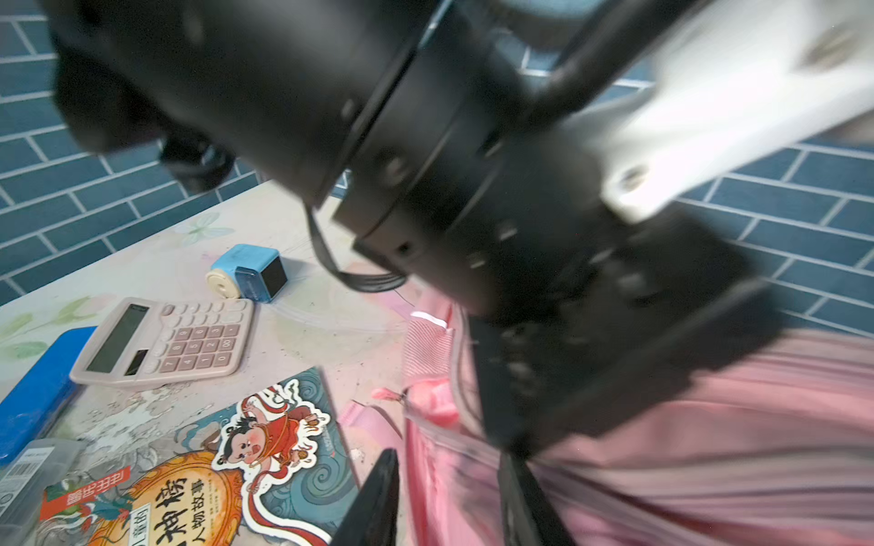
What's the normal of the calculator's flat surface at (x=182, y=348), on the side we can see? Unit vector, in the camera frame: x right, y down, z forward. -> [0.16, -0.79, -0.60]
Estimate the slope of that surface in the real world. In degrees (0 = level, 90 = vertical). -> 8 degrees
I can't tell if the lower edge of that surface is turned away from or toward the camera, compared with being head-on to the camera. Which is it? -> Toward
